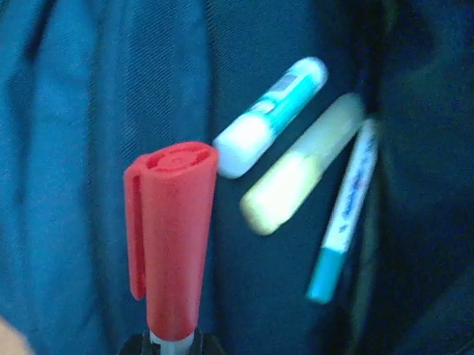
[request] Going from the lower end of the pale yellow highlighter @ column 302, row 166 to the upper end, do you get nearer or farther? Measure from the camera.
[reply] Farther
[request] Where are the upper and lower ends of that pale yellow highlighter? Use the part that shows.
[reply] column 361, row 98 and column 249, row 227
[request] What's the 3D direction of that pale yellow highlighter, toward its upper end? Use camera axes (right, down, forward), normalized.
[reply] x=0.52, y=-0.52, z=0.68
